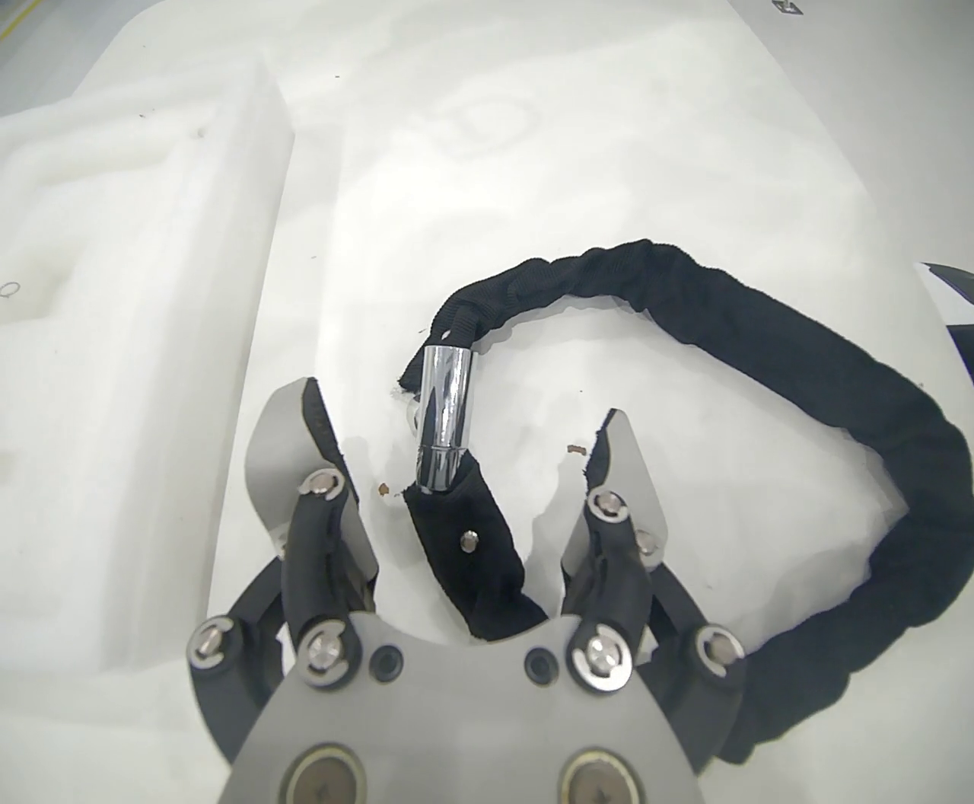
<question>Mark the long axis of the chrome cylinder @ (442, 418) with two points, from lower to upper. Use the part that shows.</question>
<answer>(436, 492) and (448, 346)</answer>
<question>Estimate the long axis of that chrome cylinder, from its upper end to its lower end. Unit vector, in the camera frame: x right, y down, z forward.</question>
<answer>(-0.08, 1.00, -0.04)</answer>
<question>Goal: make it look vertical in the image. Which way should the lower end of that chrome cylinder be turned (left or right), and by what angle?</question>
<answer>Turn it 5° right.</answer>
